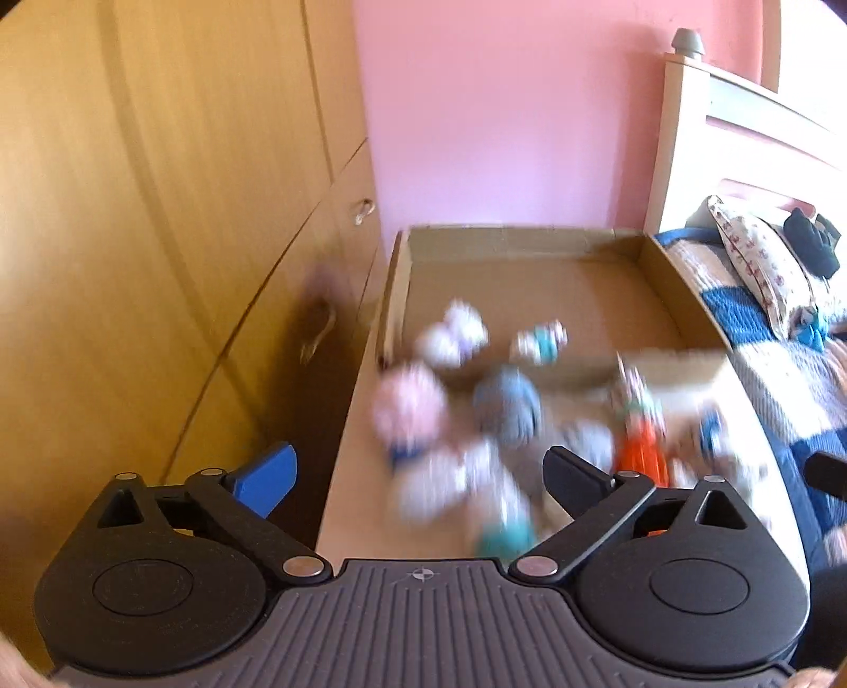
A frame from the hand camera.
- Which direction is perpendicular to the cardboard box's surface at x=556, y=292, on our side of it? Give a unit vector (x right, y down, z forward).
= [-0.08, -0.72, -0.69]
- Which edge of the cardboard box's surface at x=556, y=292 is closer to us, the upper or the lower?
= lower
